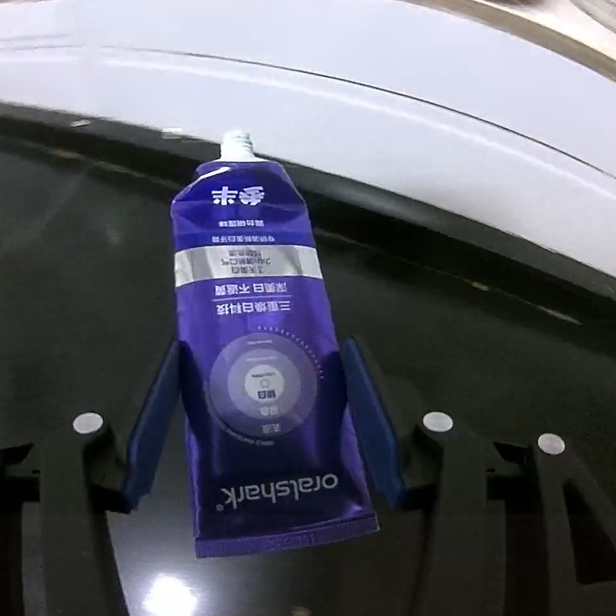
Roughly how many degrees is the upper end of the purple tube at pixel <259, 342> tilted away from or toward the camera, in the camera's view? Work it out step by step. Ends: upper <226, 132>; lower <295, 548>
Axis, lower to upper (right, down, forward): [-0.20, -0.93, 0.30]
Result: away from the camera by 19 deg
